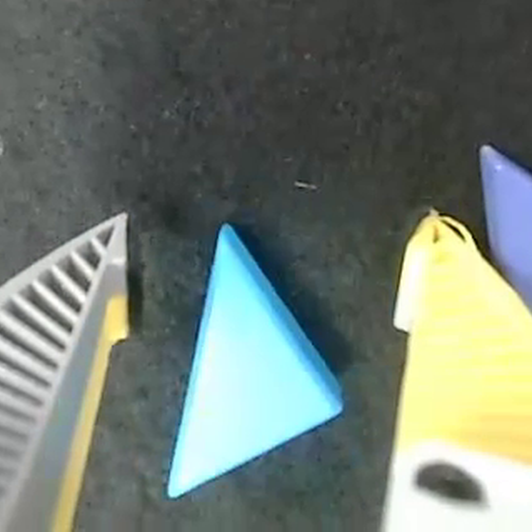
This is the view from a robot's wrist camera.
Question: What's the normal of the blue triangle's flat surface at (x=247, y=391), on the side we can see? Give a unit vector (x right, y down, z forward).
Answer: (-0.12, 0.33, -0.94)

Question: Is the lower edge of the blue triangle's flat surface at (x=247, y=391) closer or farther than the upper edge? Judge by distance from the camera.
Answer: farther

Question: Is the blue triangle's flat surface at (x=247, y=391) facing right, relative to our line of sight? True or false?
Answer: false

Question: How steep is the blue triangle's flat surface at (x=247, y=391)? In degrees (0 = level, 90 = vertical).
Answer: 4 degrees

